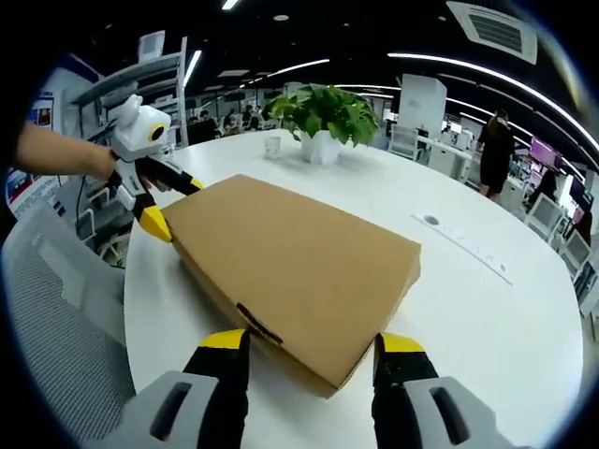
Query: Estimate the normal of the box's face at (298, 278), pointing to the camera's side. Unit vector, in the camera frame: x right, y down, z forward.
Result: x=-0.03, y=-0.83, z=-0.56
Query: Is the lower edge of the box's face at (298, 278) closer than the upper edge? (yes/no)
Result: yes
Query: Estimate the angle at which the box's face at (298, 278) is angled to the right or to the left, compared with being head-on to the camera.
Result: 3 degrees to the left
